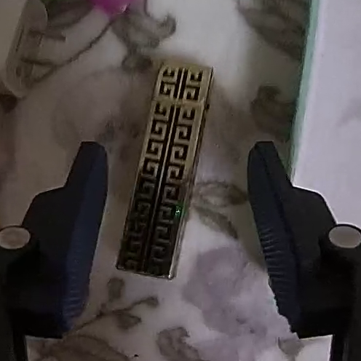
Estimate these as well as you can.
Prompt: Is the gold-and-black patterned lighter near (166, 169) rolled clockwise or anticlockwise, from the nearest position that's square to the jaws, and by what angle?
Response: Clockwise by 15°

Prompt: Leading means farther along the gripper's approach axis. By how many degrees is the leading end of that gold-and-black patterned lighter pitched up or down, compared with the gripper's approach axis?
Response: Up by 56°

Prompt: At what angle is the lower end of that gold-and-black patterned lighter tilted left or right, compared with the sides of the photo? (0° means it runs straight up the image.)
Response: Left by 13°

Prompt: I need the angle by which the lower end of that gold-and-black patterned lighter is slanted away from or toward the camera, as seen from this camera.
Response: Toward by 3°

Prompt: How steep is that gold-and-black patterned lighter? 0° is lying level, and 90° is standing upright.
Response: 0°

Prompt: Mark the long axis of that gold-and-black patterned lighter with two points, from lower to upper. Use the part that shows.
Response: (142, 274) and (190, 64)

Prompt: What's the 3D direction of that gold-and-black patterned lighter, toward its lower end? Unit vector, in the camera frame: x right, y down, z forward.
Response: [-0.22, 0.98, -0.03]

